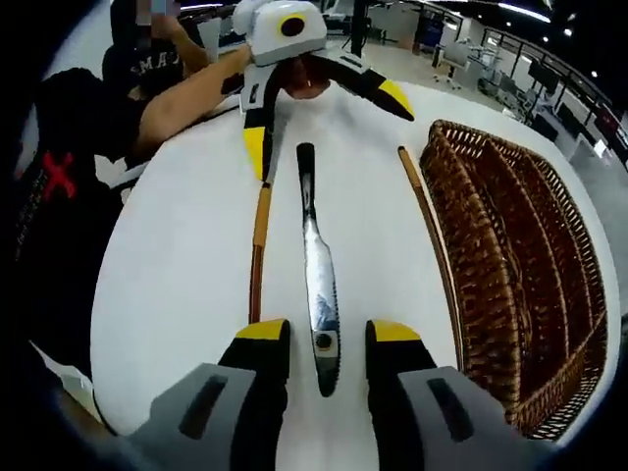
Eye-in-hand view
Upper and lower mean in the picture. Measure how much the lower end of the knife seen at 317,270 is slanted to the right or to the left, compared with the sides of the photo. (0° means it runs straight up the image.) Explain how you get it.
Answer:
Ends: lower 334,396; upper 304,143
Result: To the right by 7 deg
